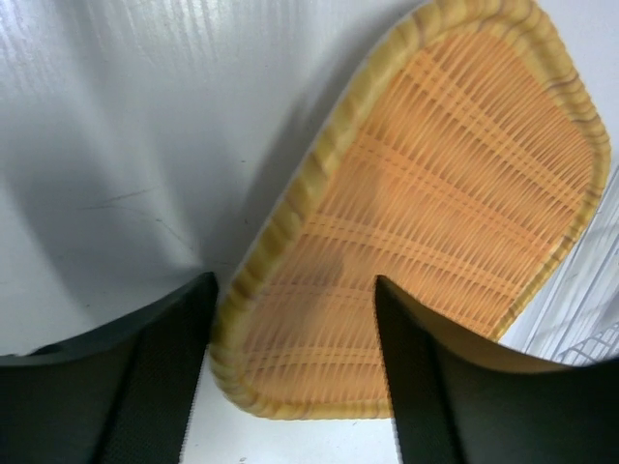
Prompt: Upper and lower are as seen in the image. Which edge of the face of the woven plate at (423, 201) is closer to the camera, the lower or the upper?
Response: Upper

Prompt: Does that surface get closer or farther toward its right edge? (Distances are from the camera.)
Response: Farther

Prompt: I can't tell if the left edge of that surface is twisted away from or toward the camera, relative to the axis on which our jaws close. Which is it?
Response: Toward

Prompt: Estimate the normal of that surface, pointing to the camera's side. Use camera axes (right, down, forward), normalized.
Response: [0.43, 0.45, -0.78]

